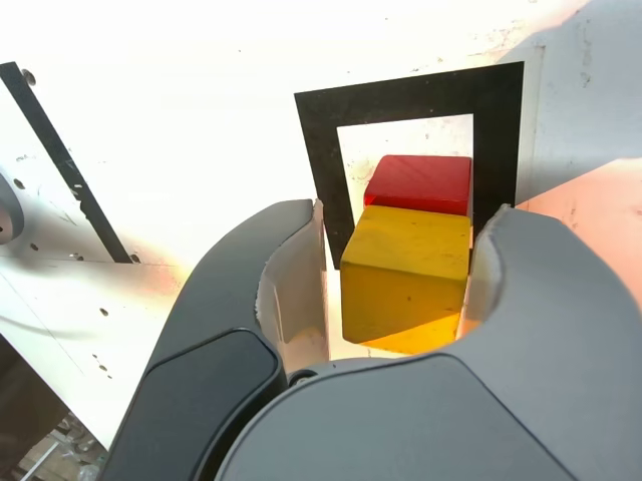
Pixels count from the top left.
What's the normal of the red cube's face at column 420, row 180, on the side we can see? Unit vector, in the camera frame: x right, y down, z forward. (-0.09, -0.81, -0.58)
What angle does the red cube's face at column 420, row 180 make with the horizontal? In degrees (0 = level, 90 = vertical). 89°
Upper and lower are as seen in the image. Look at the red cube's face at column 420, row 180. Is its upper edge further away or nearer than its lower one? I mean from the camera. further away
